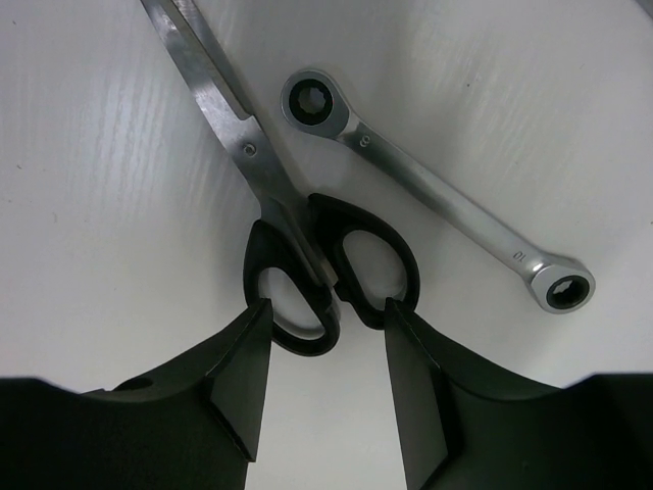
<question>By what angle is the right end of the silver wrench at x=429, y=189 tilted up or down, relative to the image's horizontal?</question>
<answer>36° down</answer>
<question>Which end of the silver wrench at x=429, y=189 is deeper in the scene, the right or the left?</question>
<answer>The right end</answer>
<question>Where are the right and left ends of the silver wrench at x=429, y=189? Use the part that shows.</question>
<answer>x=584, y=304 and x=285, y=84</answer>
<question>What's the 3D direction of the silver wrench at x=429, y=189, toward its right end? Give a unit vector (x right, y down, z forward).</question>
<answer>(0.82, 0.52, 0.24)</answer>
